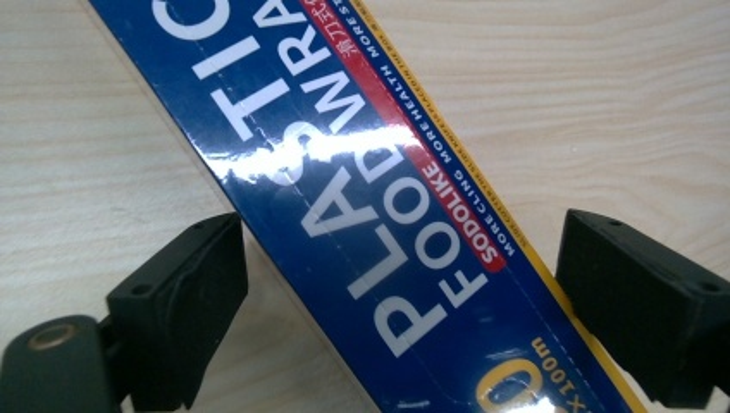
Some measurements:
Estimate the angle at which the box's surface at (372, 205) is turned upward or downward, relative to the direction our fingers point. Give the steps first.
Normal (right, down, forward): x=0.21, y=-0.12, z=-0.97
Fingers: x=0.00, y=-0.30, z=0.95
Result: 25 degrees upward
